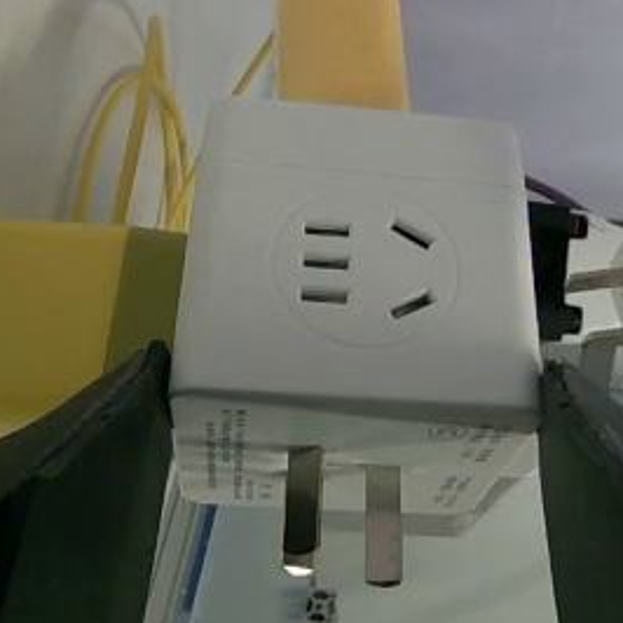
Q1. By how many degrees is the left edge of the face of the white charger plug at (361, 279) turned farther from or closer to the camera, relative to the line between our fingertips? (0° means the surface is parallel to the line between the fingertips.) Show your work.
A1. Normal (right, down, forward): x=0.07, y=-0.46, z=-0.88
Line between the fingertips: x=0.99, y=0.01, z=-0.10
Result: 9 degrees closer

